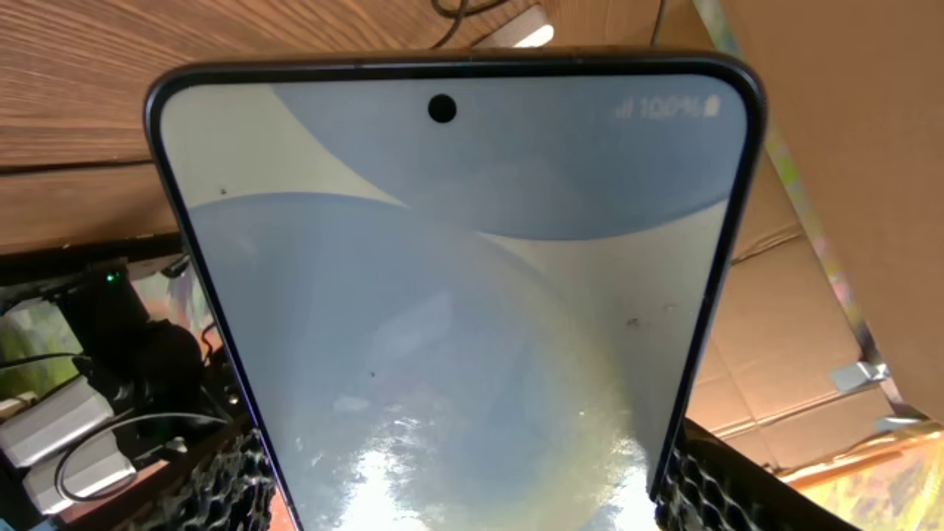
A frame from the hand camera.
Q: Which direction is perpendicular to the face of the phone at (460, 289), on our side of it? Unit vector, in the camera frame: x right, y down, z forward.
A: [-0.02, 0.48, -0.88]
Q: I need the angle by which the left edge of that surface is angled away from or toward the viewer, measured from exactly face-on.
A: away from the viewer by 3°
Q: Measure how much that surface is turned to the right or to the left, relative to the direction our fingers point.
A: to the left by 1°
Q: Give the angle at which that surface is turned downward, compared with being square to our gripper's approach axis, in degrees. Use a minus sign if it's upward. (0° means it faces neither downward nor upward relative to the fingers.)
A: 2
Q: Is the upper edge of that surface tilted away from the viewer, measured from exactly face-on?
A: no
